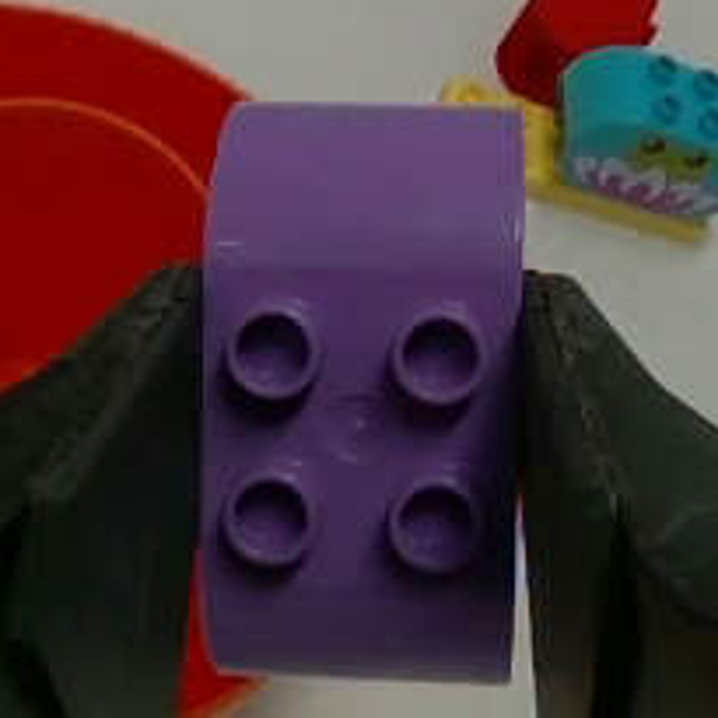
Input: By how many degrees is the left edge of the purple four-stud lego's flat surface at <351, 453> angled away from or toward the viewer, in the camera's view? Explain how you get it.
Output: Normal (right, down, forward): (-0.07, 0.10, -0.99)
Result: away by 4 deg
